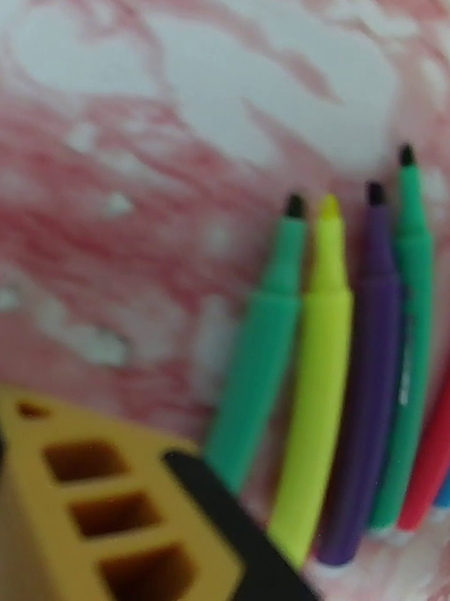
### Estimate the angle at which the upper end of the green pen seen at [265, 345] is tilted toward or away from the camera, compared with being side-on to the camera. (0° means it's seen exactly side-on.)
3 deg toward

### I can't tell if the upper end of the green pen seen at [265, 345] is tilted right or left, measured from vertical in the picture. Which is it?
right

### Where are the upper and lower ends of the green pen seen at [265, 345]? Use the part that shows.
[295, 194] and [215, 489]

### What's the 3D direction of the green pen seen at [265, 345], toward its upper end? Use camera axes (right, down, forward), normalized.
x=0.20, y=-0.98, z=0.01

